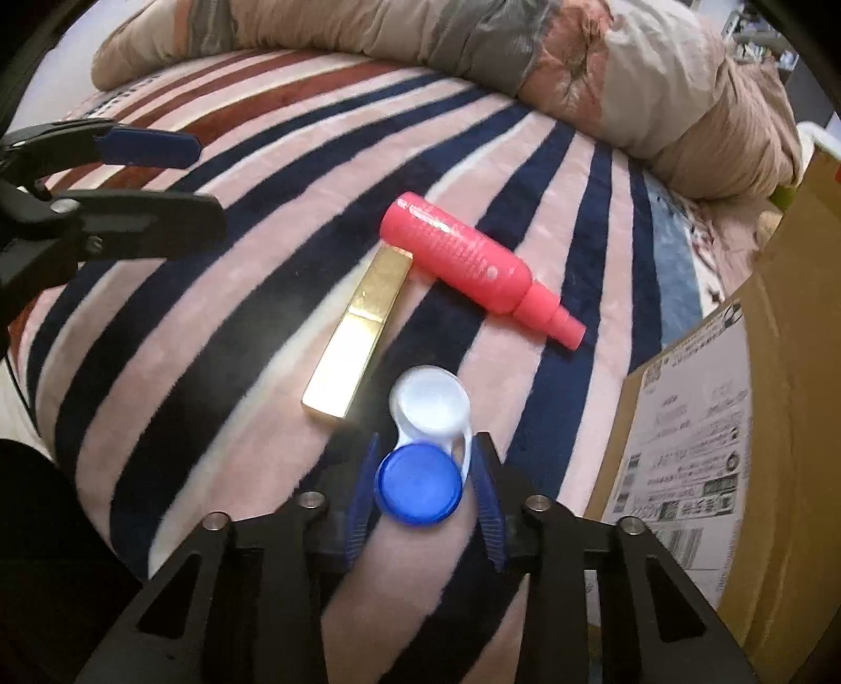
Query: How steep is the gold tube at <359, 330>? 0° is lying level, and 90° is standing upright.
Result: 0 degrees.
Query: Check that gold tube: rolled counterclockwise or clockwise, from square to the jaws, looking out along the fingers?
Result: Clockwise.
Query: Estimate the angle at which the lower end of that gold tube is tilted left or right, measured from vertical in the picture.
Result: 26 degrees left.
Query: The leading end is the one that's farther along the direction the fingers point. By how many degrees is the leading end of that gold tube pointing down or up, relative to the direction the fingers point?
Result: 46 degrees up.
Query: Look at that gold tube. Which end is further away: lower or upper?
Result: The upper end.
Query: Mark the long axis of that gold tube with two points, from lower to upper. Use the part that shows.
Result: <321, 413> and <401, 249>
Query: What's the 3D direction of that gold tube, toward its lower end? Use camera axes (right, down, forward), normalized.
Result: (-0.30, 0.80, -0.51)
